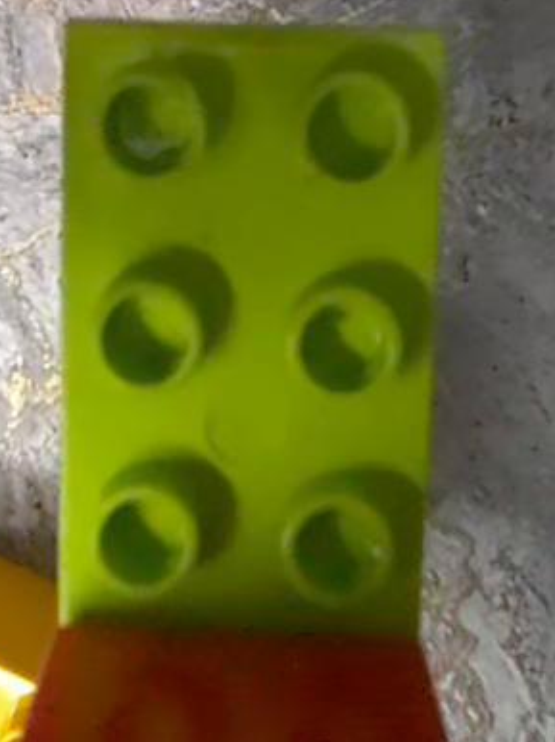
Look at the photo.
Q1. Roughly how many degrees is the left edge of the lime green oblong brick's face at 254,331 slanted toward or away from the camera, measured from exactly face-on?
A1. 0 degrees

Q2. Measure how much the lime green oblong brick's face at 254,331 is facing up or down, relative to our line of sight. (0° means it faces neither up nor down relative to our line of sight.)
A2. down by 10 degrees

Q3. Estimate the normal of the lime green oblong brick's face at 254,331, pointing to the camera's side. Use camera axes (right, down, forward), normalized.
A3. [0.02, 0.21, -0.98]

